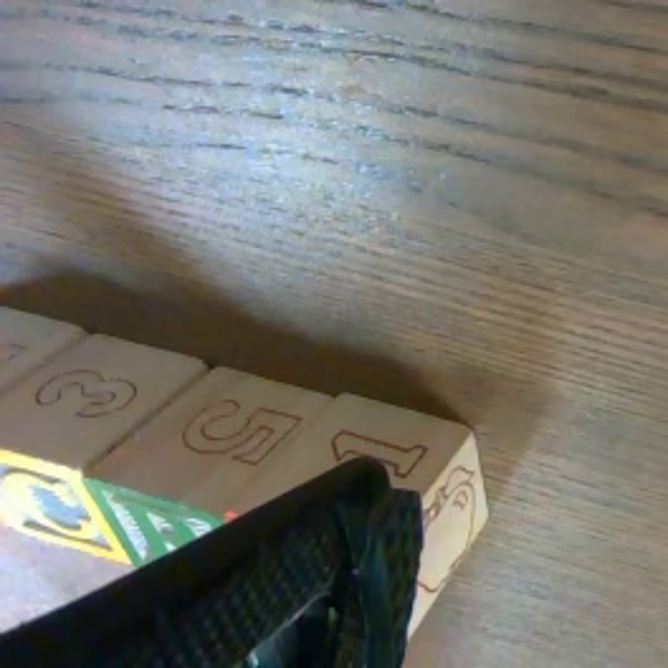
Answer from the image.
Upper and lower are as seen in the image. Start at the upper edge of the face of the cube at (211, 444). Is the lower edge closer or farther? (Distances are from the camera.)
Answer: closer
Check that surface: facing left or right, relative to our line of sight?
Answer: left
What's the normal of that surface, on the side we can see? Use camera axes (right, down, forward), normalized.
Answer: [-0.26, -0.71, -0.65]
